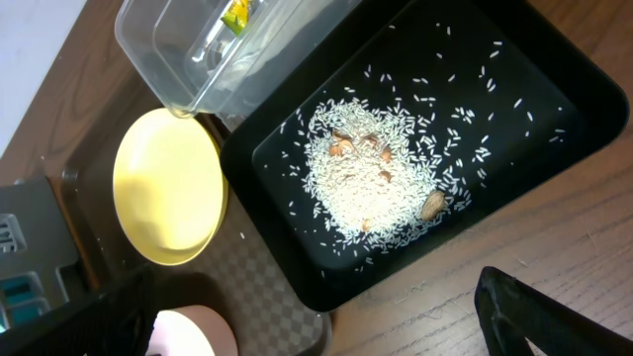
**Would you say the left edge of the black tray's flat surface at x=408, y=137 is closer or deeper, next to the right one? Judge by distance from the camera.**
Deeper

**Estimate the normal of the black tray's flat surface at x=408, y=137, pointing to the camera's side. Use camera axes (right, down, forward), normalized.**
[-0.42, 0.03, -0.91]

